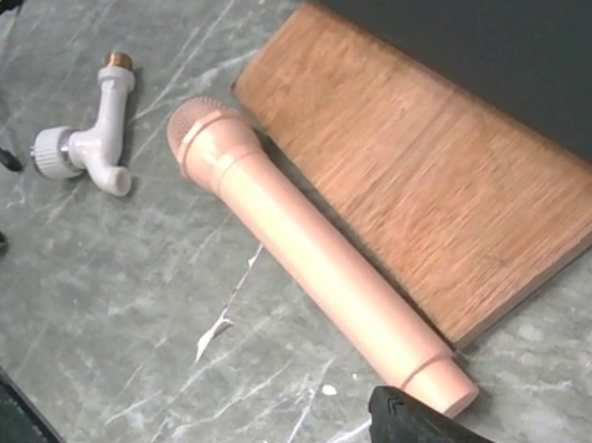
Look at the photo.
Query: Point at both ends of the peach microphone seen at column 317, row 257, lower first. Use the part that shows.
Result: column 461, row 410 and column 177, row 109
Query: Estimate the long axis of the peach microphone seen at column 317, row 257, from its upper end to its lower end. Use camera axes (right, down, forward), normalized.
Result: (0.59, 0.61, -0.52)
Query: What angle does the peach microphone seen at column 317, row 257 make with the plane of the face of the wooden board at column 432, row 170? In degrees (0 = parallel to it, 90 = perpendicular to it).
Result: 5°.
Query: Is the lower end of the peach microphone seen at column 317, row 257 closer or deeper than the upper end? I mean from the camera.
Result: Closer.
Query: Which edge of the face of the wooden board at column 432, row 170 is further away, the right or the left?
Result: Left.
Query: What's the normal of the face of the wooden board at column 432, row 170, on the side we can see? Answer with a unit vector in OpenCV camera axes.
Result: (-0.49, -0.33, -0.80)
